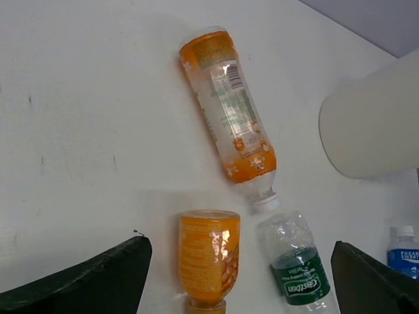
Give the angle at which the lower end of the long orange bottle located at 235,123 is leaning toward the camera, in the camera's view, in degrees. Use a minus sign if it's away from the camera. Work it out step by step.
Ends: lower 268,201; upper 198,36
Axis, upper to lower (right, down, forward): (0.40, 0.92, -0.01)
Result: 4

